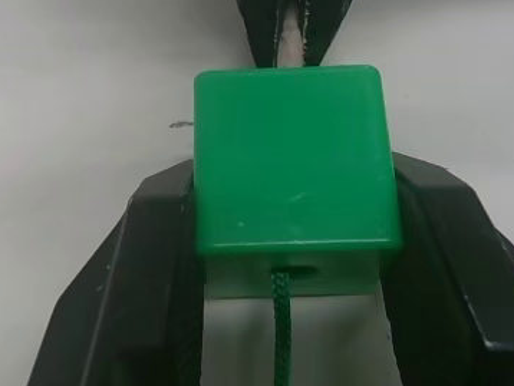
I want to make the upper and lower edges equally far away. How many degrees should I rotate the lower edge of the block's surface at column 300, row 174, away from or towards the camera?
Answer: turn it away from the camera by 21 degrees
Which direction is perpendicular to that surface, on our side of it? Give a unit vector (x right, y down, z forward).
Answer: [-0.04, -0.33, -0.94]
